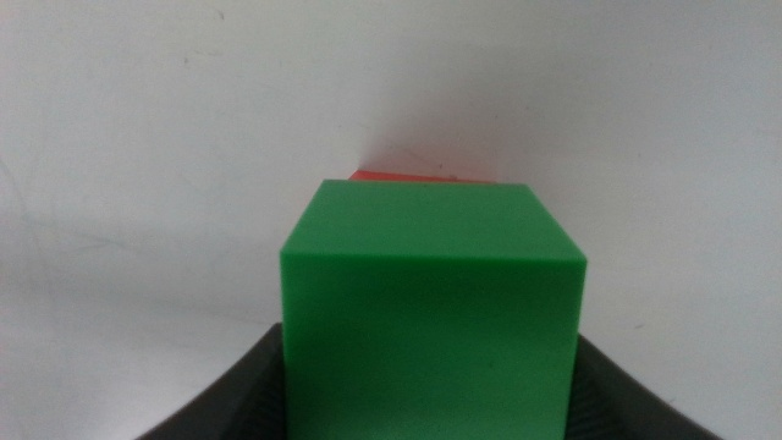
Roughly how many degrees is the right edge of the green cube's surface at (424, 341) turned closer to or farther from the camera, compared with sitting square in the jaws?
closer by 2°

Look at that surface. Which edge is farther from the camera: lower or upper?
lower

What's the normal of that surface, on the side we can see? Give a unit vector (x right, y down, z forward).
[-0.03, 0.21, -0.98]

